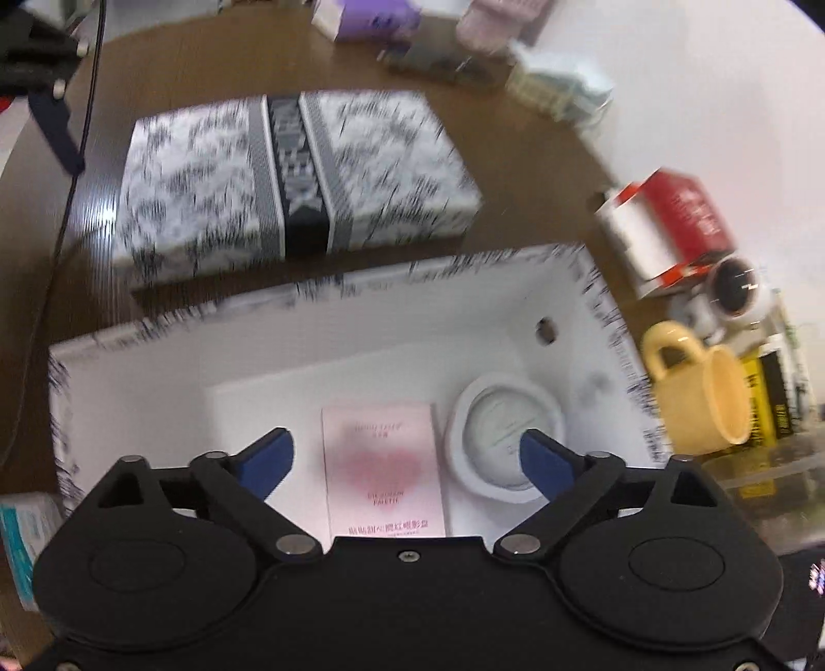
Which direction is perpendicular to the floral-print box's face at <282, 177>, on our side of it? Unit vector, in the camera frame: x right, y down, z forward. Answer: [0.27, -0.37, -0.89]
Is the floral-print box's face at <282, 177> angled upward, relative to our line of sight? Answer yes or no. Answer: Yes
